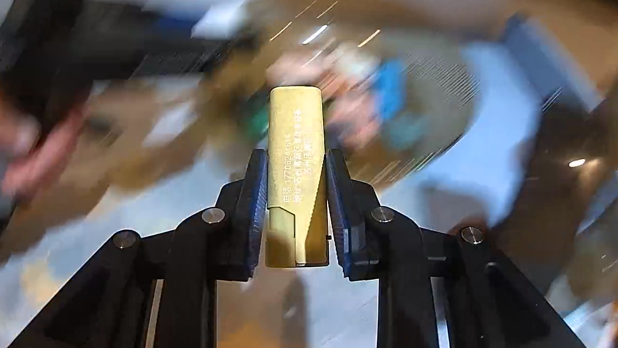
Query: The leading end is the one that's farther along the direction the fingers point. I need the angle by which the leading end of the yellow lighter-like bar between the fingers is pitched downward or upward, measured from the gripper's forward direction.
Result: up by 41°
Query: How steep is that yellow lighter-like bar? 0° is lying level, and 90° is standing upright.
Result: 13°
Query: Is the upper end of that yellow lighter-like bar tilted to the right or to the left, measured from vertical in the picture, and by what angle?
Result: left by 1°
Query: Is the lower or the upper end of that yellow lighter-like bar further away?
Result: upper
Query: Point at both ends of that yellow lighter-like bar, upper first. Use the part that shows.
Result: 296,85 and 298,267
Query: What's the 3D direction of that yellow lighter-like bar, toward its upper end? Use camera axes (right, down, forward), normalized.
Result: (-0.03, -0.96, 0.28)
